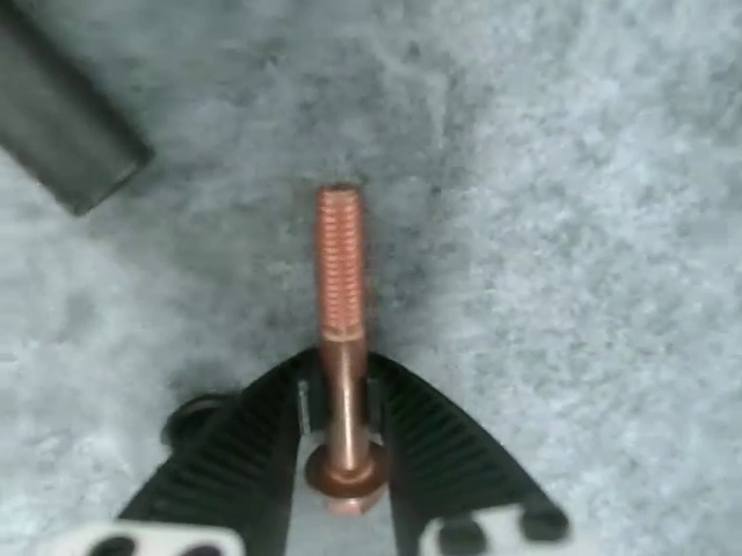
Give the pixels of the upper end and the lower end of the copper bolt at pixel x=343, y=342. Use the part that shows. x=338, y=184 and x=349, y=514
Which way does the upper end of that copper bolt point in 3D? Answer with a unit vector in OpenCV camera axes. x=-0.01, y=-0.93, z=-0.37
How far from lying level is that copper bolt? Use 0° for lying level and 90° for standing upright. 3°
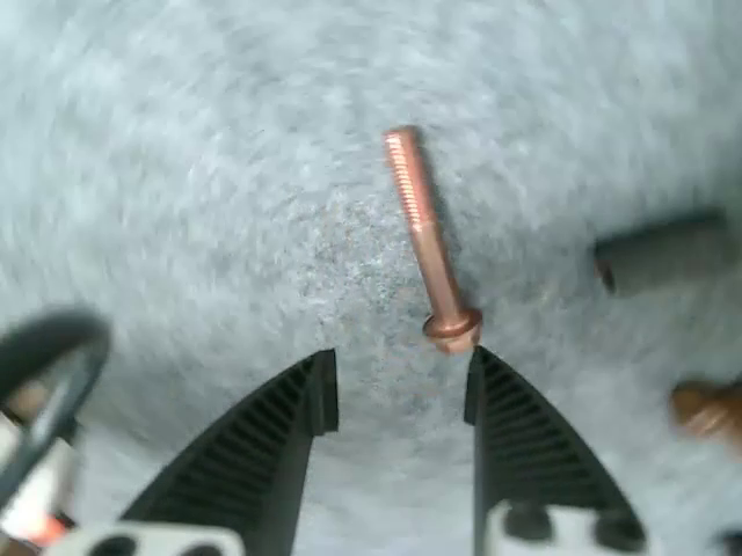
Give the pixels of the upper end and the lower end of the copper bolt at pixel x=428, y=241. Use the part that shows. x=395, y=128 and x=460, y=352
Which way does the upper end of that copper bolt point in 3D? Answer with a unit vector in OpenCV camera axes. x=-0.30, y=-0.88, z=-0.36
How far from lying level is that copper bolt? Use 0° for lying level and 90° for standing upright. 3°
